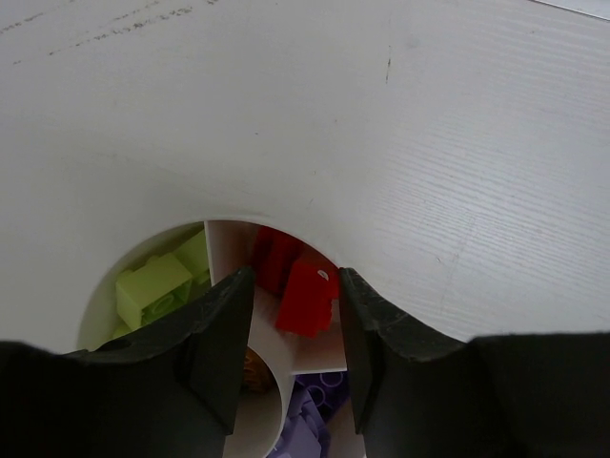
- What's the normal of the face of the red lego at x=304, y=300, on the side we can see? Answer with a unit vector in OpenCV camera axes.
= (-0.07, 0.01, -1.00)
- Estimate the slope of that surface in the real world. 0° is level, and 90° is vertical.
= 3°
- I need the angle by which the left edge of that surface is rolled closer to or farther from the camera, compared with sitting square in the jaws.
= 3° farther
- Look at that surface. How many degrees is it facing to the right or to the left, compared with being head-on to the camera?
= 4° left
